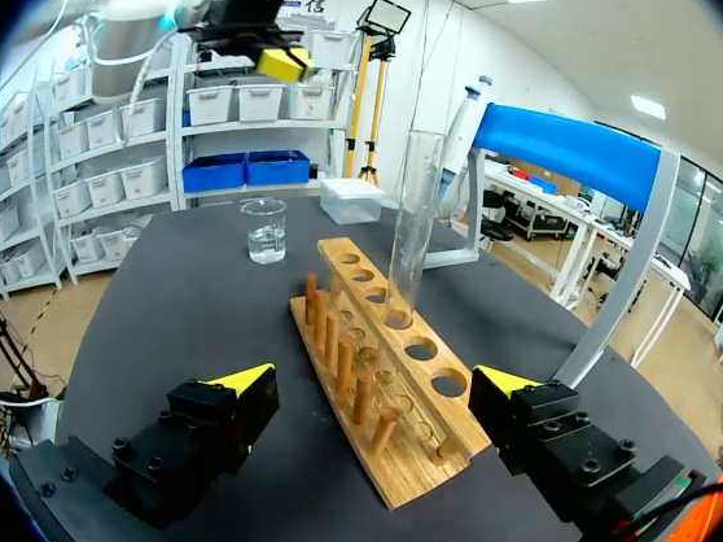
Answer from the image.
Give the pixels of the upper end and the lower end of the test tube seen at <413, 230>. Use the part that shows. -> <429, 132> and <394, 328>
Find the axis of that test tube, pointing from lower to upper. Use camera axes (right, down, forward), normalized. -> [0.08, -0.86, -0.50]
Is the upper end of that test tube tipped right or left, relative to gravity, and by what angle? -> 0 degrees
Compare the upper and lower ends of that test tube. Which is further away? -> Lower
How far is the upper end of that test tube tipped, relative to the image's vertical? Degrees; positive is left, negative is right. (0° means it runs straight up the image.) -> -10
